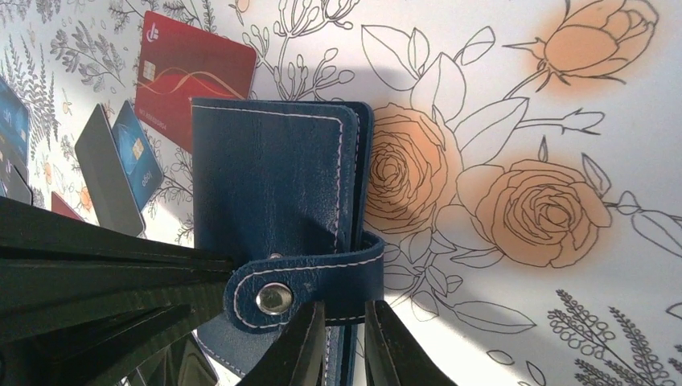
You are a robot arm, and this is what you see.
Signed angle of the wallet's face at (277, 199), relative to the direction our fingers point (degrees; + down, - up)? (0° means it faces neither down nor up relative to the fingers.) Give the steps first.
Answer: Normal (right, down, forward): [-0.60, 0.14, -0.79]
Fingers: [0.03, -0.42, 0.91]
Result: -16
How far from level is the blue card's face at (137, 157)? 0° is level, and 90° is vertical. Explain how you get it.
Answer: Normal (right, down, forward): [-0.57, 0.11, -0.82]
Up: [-0.56, 0.11, -0.82]
Result: 0°
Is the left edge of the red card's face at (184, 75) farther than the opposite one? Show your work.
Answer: Normal (right, down, forward): [-0.56, 0.10, -0.82]
Result: Yes
